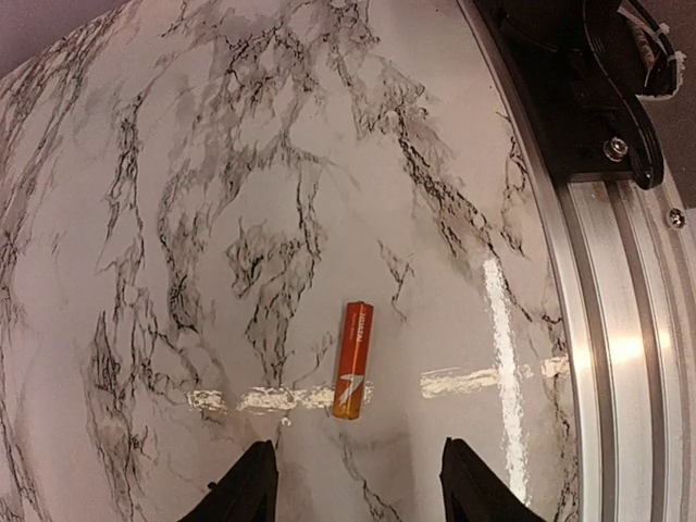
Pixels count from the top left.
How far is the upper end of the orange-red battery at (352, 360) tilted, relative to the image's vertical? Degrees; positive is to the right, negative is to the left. 7
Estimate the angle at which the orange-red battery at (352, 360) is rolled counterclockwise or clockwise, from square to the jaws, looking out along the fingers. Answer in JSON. {"direction": "CW", "degrees": 10}
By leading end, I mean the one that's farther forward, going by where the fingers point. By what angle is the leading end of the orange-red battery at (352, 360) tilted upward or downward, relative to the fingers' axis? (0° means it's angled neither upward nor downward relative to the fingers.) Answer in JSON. {"direction": "up", "degrees": 51}
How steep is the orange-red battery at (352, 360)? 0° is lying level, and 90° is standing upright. 1 deg
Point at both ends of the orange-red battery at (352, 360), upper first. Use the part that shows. (359, 302) and (345, 419)
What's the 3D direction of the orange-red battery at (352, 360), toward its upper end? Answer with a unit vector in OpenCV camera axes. (0.12, -0.95, 0.28)
